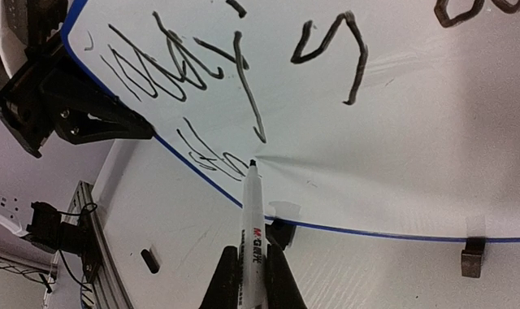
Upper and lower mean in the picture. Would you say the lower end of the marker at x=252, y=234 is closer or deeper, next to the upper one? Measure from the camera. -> Closer.
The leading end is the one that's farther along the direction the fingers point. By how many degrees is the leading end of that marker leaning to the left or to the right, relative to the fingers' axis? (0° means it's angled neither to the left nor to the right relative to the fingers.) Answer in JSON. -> {"direction": "none", "degrees": 0}
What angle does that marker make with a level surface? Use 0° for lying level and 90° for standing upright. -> 22°.
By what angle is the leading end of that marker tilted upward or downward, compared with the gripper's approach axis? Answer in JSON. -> {"direction": "down", "degrees": 1}
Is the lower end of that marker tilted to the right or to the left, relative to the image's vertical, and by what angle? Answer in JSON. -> {"direction": "left", "degrees": 1}
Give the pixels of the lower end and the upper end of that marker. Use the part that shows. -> x=251, y=308 and x=253, y=160
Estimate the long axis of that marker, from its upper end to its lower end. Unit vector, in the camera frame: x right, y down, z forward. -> [0.02, 0.55, -0.83]
